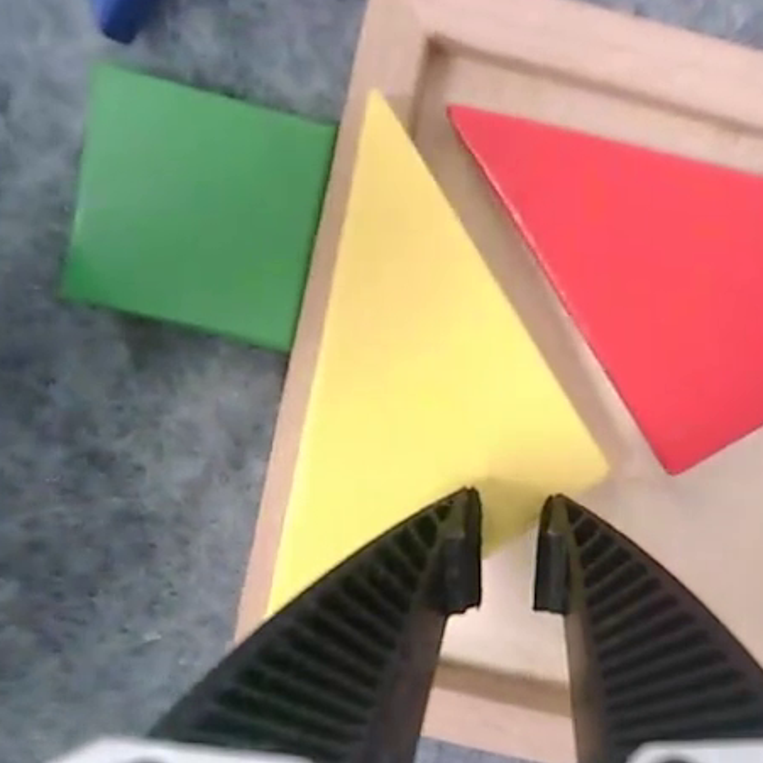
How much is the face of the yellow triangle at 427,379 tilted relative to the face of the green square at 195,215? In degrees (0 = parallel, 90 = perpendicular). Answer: 2 degrees
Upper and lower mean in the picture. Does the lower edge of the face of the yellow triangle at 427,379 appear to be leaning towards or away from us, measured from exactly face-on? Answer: away
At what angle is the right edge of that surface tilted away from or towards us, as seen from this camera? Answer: towards by 4 degrees
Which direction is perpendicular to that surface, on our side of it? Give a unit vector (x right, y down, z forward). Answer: [-0.12, 0.19, -0.97]
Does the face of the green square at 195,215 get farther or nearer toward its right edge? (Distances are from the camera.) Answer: nearer
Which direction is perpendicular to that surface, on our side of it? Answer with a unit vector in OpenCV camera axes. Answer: [-0.16, 0.16, -0.97]
